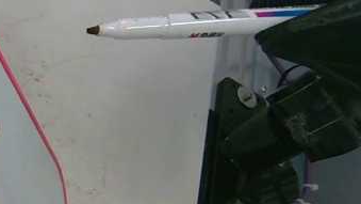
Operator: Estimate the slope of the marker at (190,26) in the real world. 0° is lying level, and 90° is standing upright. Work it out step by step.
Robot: Ends: right (314,20); left (86,31)
Axis, left to right (right, down, forward): [0.88, 0.02, 0.47]
Up: [0.66, -0.49, -0.57]
Result: 18°
